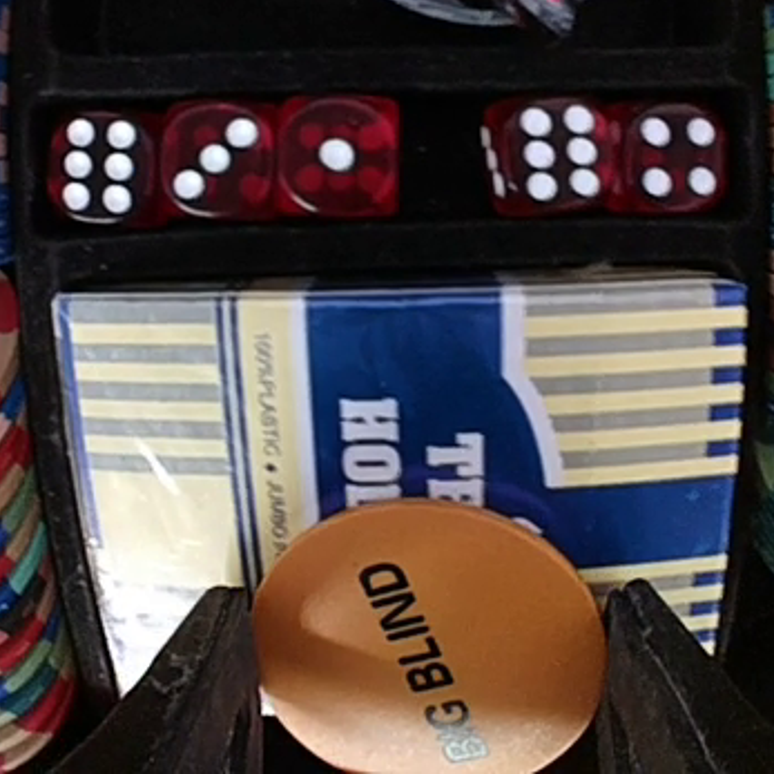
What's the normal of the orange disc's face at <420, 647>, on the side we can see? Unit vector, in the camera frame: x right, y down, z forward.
x=-0.12, y=0.14, z=-0.98
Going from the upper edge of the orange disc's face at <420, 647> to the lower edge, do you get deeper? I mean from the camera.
yes
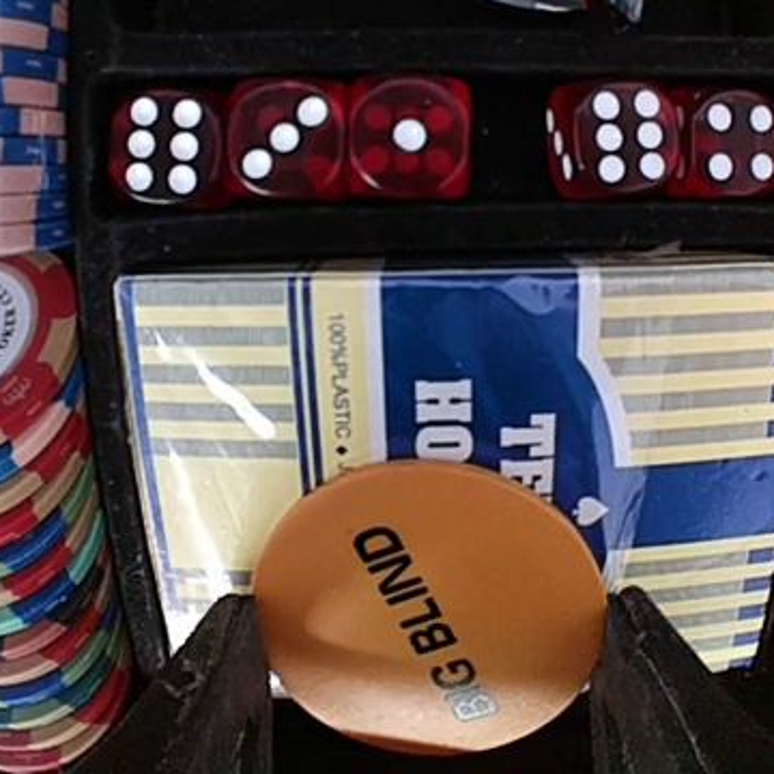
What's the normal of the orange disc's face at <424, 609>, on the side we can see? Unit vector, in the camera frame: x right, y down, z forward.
x=-0.08, y=0.25, z=-0.96
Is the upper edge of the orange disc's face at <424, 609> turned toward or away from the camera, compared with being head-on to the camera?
toward the camera
